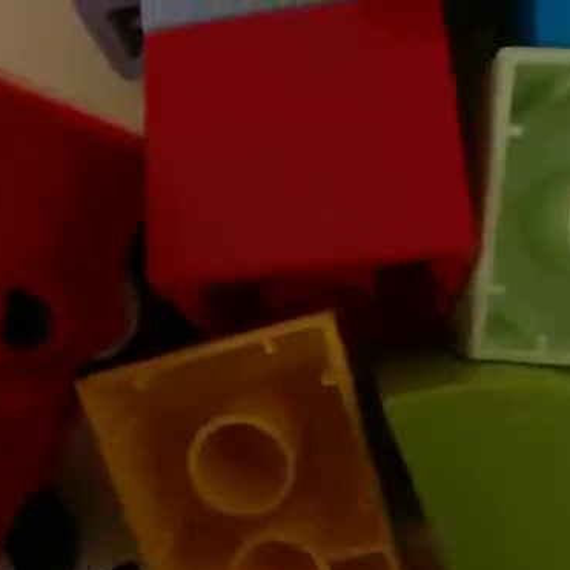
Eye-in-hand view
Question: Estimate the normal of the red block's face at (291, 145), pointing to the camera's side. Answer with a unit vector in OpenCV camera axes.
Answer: (-0.15, -0.22, -0.96)

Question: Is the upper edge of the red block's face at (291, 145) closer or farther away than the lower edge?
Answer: farther away

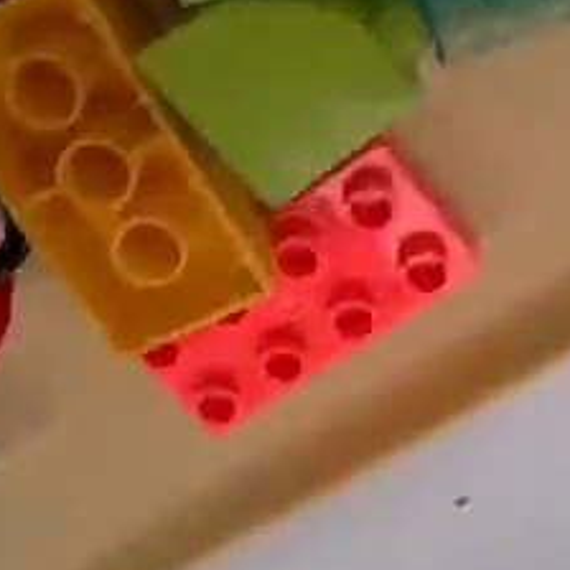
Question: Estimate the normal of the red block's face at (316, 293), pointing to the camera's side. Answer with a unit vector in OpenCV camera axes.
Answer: (-0.05, 0.50, -0.86)

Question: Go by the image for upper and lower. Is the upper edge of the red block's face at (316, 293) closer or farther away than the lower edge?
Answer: closer

